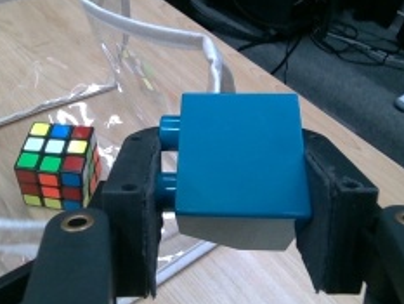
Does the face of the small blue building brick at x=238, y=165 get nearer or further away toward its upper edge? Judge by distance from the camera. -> Further away
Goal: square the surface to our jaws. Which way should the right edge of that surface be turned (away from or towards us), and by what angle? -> Turn it 3° away from us
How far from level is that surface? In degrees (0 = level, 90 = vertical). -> 17°
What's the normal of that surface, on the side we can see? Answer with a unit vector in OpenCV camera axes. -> (-0.01, -0.45, -0.89)
